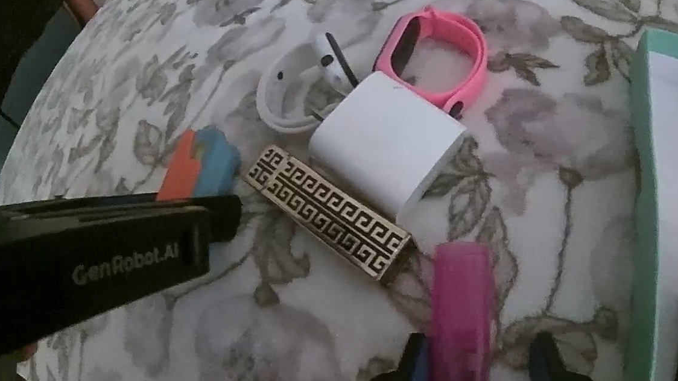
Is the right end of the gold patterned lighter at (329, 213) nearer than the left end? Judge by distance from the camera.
Yes

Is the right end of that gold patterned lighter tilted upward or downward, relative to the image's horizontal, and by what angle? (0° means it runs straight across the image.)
36° downward

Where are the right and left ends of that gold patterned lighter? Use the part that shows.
(405, 266) and (256, 159)

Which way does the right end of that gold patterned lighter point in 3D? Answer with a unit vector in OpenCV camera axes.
(0.70, 0.47, -0.54)

